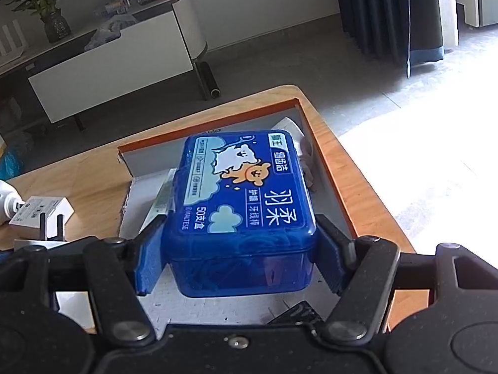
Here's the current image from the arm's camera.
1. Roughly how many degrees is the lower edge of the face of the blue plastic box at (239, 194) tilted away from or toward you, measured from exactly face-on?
47° toward me
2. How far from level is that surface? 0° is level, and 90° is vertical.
13°
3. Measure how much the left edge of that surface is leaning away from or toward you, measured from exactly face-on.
4° away from me
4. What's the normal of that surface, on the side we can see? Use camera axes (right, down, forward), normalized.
x=-0.03, y=-0.74, z=-0.67
